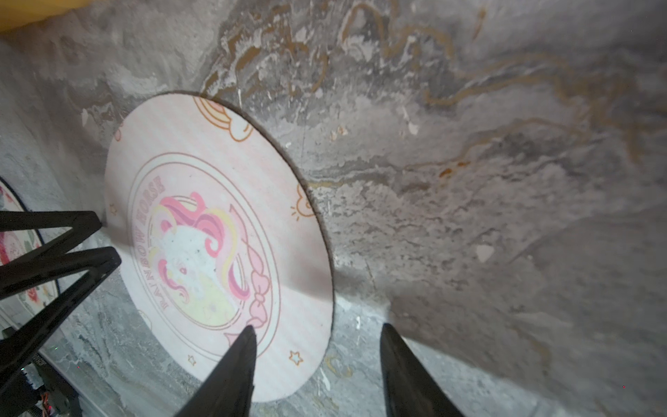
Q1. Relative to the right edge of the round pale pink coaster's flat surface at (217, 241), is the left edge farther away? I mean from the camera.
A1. yes

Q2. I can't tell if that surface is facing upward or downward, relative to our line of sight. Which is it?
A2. downward

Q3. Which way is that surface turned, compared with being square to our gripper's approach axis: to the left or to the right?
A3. to the left

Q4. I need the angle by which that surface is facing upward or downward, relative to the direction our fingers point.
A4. upward by 11°

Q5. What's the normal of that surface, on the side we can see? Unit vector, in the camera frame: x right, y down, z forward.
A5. x=-0.36, y=0.25, z=-0.90

